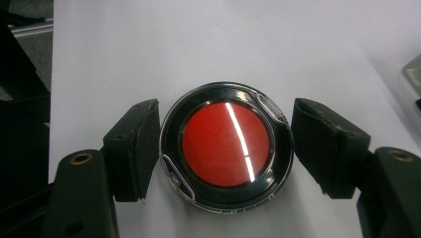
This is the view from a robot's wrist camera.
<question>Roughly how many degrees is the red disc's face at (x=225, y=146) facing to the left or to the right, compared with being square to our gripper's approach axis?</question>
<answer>to the left by 3 degrees</answer>
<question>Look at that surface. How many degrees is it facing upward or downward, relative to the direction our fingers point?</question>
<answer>upward by 37 degrees</answer>
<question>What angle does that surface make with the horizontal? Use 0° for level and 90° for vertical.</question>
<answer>6 degrees</answer>
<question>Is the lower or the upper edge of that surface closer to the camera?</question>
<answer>the lower edge</answer>
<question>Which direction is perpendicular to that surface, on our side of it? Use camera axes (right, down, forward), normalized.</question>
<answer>(-0.03, -0.33, -0.94)</answer>
